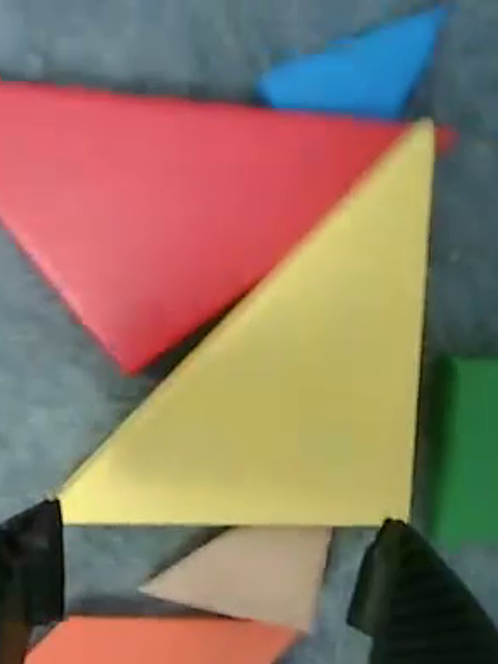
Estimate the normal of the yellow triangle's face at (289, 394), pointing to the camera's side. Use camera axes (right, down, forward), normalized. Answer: x=0.17, y=0.13, z=-0.98
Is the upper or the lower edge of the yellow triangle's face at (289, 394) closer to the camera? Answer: The upper edge.
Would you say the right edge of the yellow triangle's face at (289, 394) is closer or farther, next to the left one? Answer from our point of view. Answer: Farther.
